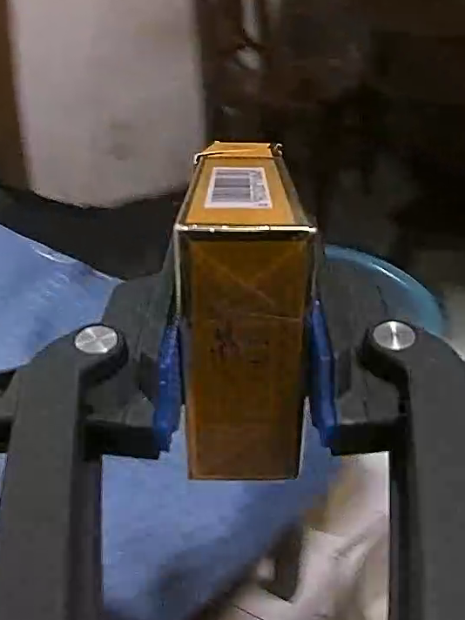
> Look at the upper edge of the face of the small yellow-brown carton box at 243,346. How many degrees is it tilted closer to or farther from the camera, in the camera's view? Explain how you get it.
Normal (right, down, forward): x=-0.04, y=0.41, z=-0.91
Result: closer by 28°
